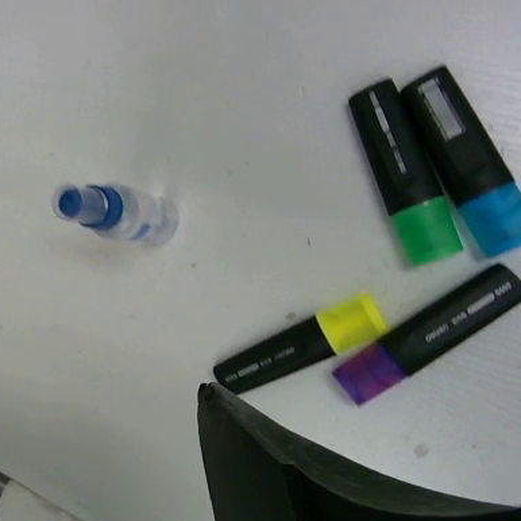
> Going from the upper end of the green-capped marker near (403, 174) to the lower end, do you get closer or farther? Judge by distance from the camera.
Closer
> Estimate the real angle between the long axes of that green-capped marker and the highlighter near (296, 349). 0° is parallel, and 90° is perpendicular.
83 degrees
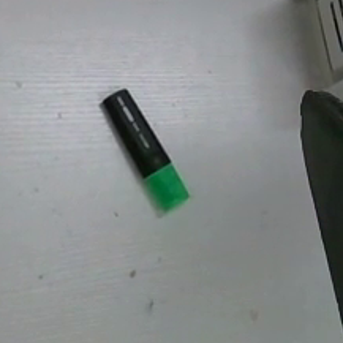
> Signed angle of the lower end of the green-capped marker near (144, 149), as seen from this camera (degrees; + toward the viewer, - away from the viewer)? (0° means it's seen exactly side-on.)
-1
